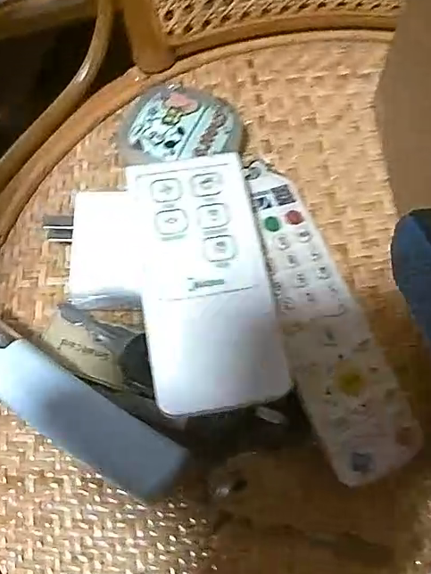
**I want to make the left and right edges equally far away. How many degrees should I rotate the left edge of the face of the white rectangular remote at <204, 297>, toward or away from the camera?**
Turn it 2° away from the camera

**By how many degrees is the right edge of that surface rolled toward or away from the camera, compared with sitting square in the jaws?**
1° toward

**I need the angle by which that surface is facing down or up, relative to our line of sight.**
17° up

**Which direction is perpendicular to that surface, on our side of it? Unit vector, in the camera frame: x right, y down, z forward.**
x=0.06, y=-0.30, z=-0.95

